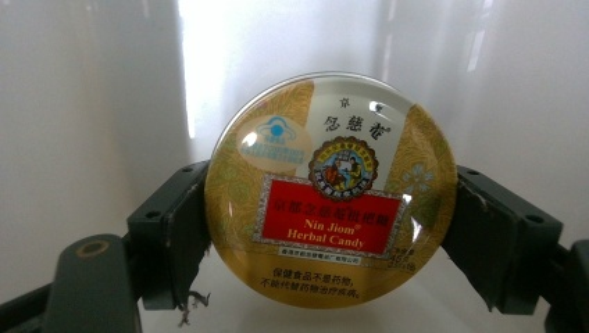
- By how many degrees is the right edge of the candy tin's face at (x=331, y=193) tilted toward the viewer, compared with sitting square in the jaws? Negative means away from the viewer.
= -1
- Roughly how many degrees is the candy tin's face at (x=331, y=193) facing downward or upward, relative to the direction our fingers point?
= up by 1 deg
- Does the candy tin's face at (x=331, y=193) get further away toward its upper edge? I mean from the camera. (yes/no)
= no
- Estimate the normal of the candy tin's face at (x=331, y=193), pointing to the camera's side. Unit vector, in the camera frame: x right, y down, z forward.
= (0.02, 0.29, -0.96)
